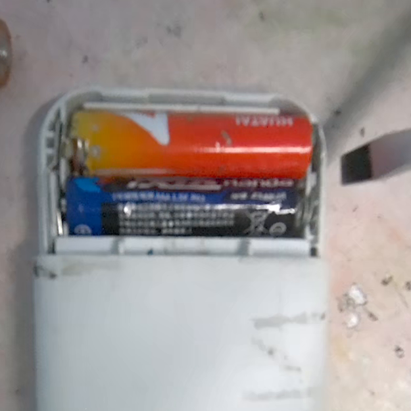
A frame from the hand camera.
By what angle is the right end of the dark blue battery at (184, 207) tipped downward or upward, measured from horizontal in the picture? 0°.
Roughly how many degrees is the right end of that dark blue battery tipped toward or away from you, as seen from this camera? Away from me by 4°.
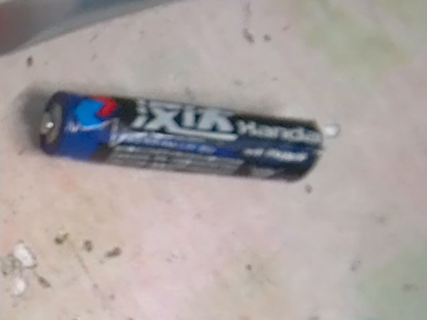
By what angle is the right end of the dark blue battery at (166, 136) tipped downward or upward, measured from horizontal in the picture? Downward by 7°.
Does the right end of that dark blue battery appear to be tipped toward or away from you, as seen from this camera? Away from me.
